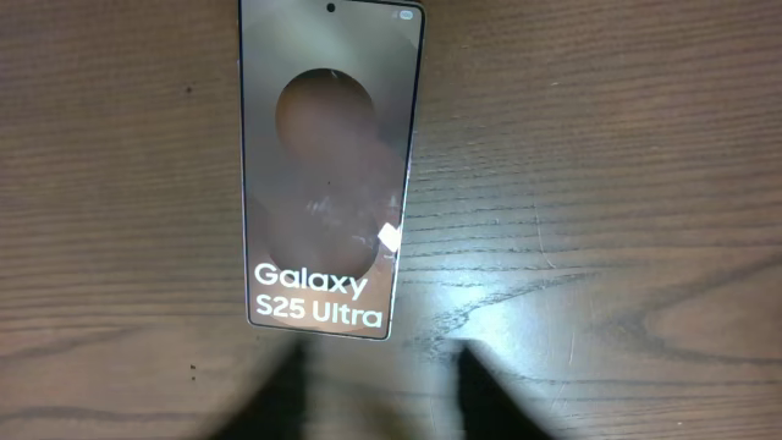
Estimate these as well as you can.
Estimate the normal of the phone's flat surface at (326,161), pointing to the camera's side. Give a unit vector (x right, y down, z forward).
[-0.04, 0.35, -0.94]
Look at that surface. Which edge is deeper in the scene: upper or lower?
lower
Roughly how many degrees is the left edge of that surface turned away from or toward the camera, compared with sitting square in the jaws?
away by 2 deg
